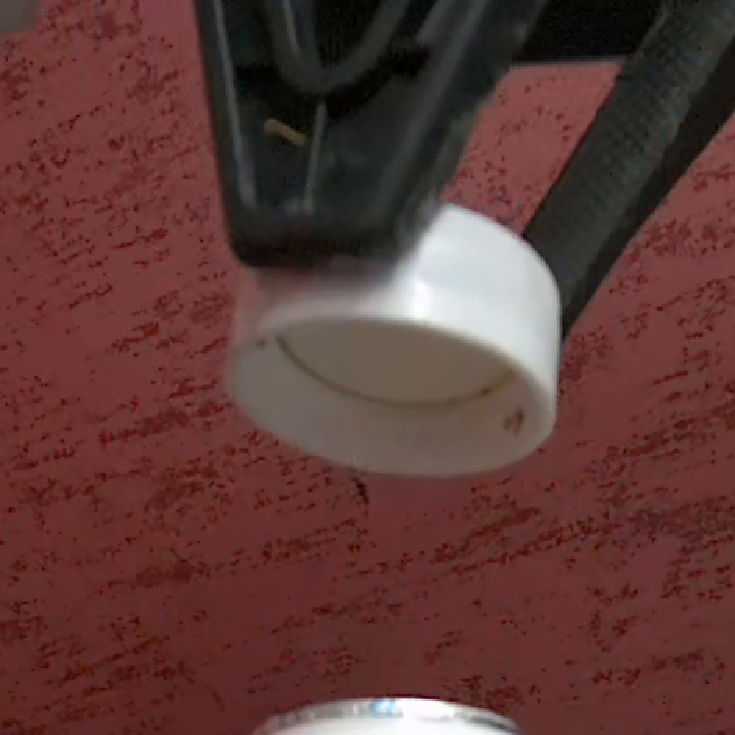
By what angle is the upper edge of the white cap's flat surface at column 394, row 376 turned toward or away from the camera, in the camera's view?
59° toward
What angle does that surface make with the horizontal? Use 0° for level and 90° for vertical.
36°
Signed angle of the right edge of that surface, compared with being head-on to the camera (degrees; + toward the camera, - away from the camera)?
6
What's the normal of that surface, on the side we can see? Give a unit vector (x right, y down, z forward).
x=-0.06, y=0.85, z=-0.52
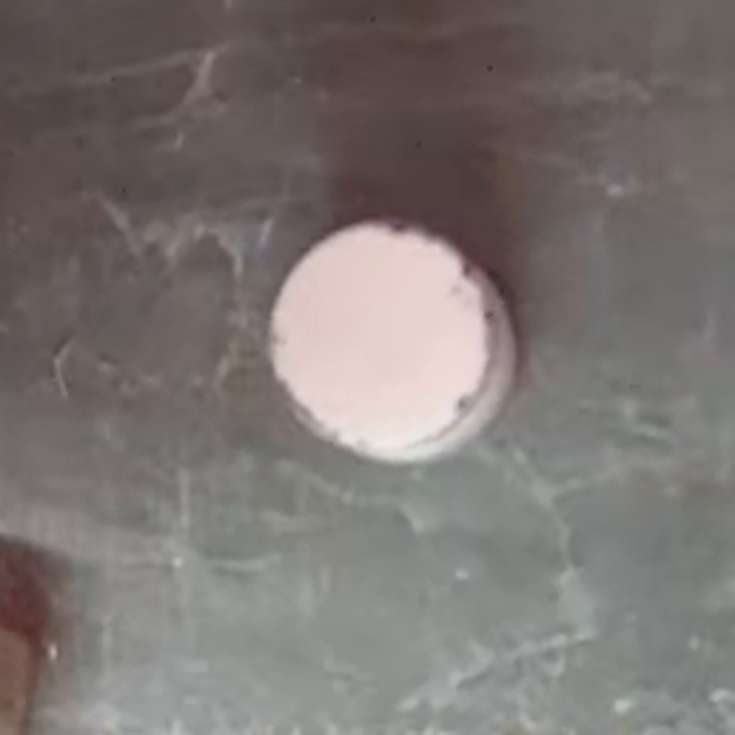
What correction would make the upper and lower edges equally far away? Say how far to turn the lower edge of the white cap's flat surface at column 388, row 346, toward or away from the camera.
turn it 2° away from the camera
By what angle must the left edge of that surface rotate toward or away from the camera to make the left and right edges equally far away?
turn it 6° toward the camera
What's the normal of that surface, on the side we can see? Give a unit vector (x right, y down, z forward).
x=-0.12, y=-0.03, z=-0.99
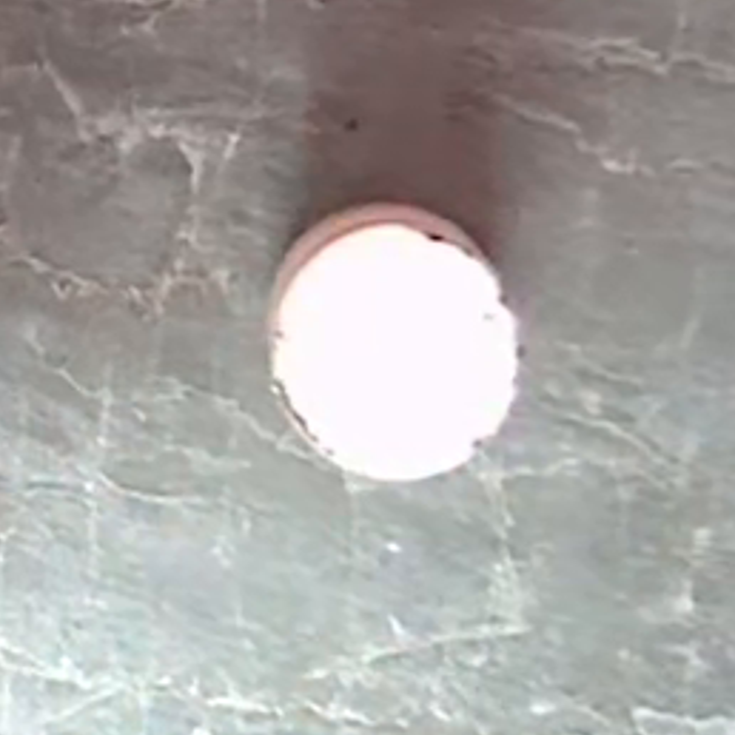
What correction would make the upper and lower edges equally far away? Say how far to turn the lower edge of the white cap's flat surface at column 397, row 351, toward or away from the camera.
turn it 4° toward the camera
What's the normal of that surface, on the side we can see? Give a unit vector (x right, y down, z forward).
x=0.00, y=0.08, z=-1.00
